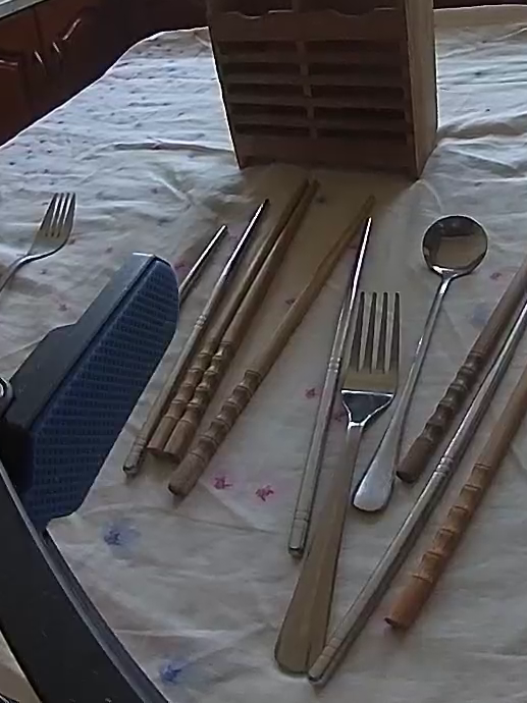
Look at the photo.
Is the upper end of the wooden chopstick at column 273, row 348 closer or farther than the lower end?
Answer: farther
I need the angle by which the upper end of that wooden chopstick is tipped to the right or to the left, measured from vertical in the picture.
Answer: right by 34°
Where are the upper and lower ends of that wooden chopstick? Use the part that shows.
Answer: column 373, row 198 and column 174, row 494
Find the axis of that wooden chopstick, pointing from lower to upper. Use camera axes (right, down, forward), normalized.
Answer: (0.46, -0.67, 0.58)
